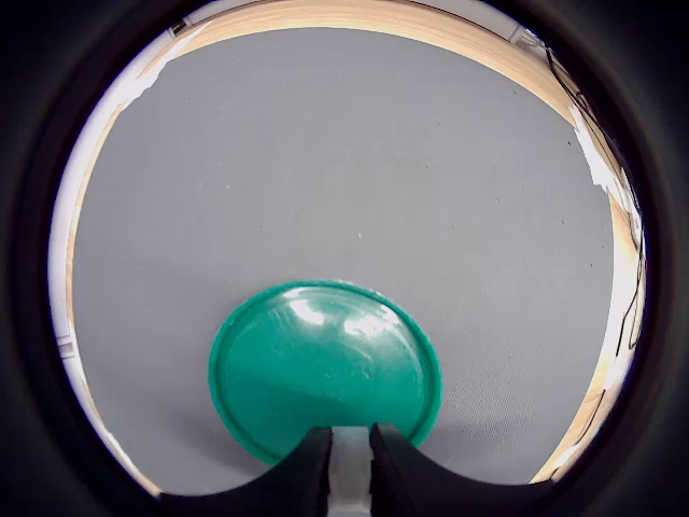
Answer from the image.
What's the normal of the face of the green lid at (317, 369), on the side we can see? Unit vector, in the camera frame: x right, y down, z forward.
x=-0.03, y=-0.07, z=-1.00
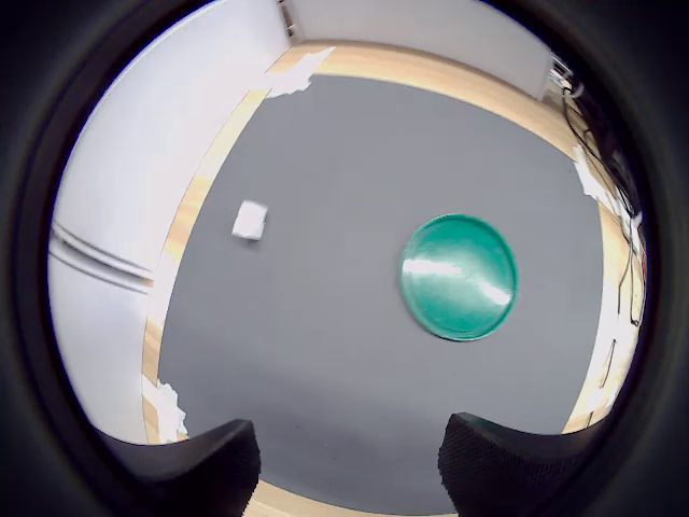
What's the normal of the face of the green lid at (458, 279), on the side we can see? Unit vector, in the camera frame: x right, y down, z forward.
x=-0.13, y=-0.25, z=-0.96
